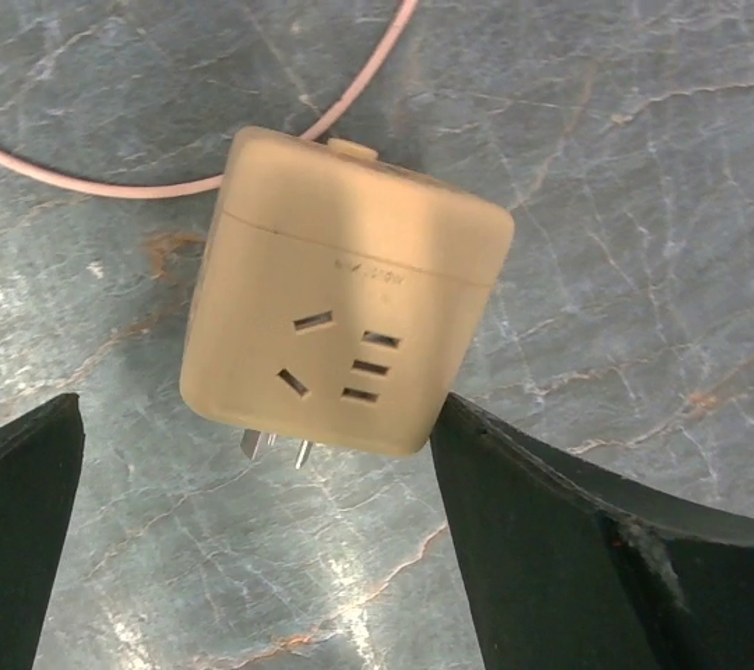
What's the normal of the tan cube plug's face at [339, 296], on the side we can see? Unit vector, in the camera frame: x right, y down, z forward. [0.26, 0.33, -0.91]
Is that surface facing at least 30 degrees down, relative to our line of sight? no
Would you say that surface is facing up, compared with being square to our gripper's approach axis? yes
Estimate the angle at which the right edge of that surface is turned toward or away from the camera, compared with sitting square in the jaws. away by 5 degrees
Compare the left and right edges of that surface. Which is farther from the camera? right
